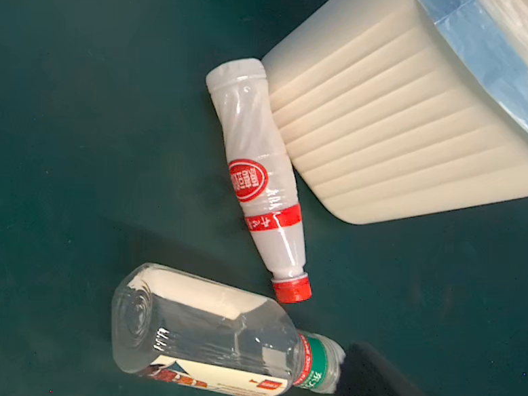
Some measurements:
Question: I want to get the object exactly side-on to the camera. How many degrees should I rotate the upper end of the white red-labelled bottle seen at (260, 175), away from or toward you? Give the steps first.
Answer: Ends: upper (228, 62); lower (297, 302)
Axis, lower to upper (right, down, forward): (-0.26, -0.96, -0.06)
Result: Turn it away from me by 1°.

